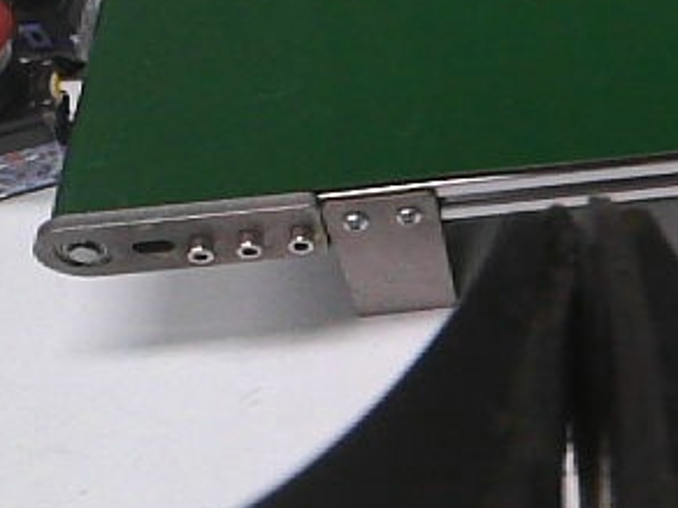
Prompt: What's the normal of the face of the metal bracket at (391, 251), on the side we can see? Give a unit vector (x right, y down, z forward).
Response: x=-0.01, y=0.86, z=-0.51

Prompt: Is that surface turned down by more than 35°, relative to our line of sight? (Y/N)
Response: Y

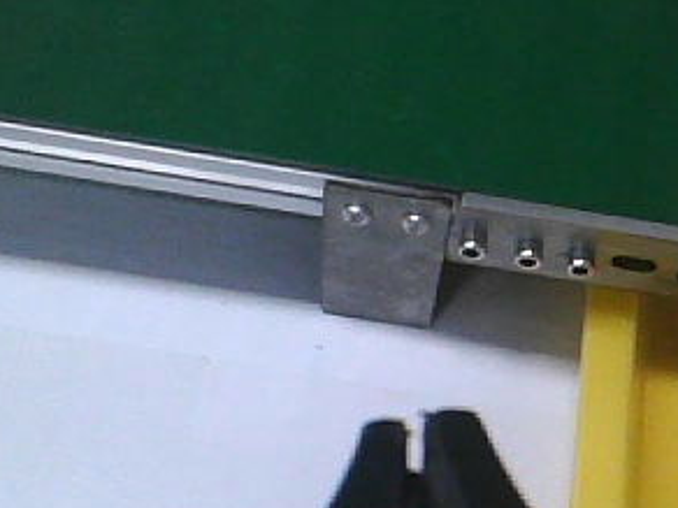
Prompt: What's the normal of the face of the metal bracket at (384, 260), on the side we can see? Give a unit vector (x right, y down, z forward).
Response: x=-0.16, y=0.86, z=-0.49

